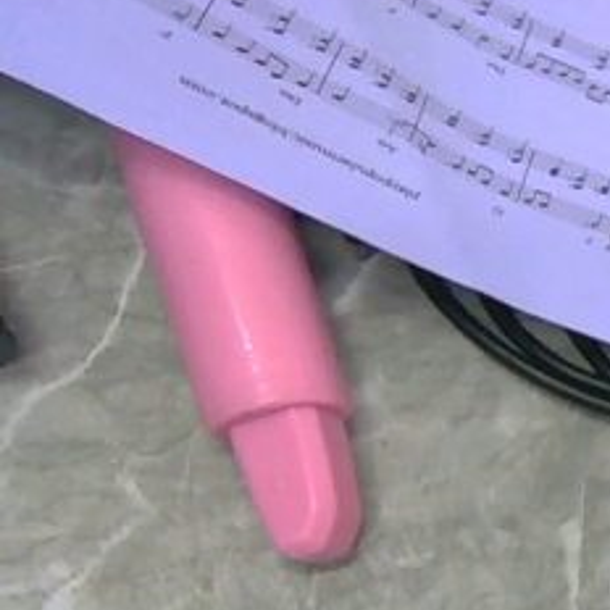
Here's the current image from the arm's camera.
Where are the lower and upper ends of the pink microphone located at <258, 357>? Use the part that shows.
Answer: <327, 562> and <181, 129>
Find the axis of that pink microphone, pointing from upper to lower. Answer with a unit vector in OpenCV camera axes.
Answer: [0.21, 0.92, -0.32]
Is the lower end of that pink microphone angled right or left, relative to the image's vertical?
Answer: right
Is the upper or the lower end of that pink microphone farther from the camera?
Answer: upper
